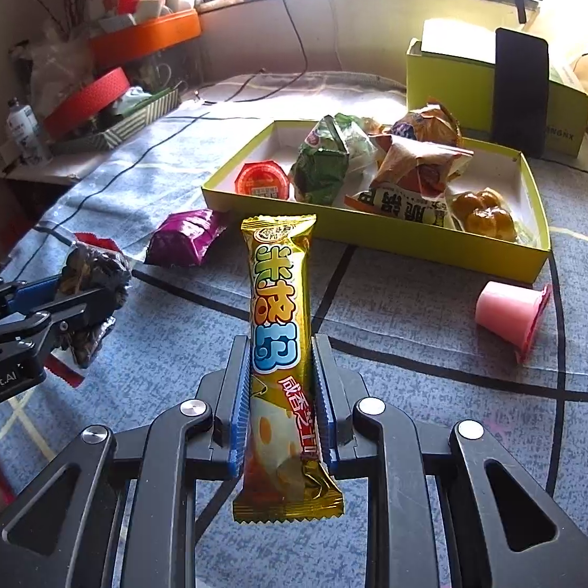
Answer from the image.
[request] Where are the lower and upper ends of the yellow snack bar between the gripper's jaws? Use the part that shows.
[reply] column 286, row 521 and column 274, row 215
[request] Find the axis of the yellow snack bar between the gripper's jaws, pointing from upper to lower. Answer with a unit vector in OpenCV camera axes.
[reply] x=0.06, y=0.85, z=-0.52
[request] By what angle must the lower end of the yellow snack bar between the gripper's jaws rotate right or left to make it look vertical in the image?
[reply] Turn it left by 2 degrees
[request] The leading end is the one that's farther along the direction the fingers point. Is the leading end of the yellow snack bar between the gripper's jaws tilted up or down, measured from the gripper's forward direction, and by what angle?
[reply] Up by 37 degrees
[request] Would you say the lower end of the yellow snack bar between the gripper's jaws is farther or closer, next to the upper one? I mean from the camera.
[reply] Closer
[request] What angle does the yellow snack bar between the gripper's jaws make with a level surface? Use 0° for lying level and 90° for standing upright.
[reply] 7 degrees
